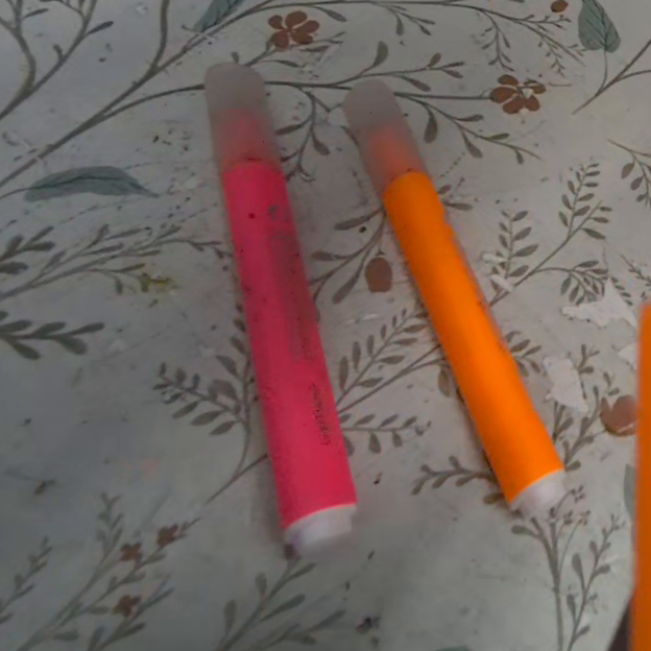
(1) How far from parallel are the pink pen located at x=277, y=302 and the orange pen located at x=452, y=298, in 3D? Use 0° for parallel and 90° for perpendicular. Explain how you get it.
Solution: Ends: upper x=230, y=63; lower x=325, y=544
Axis, lower to upper (right, down, forward): [-0.22, -0.88, 0.42]
Other ends: upper x=356, y=84; lower x=547, y=509
Other axis, lower to upper: [-0.33, -0.84, 0.44]
Result: 6°.
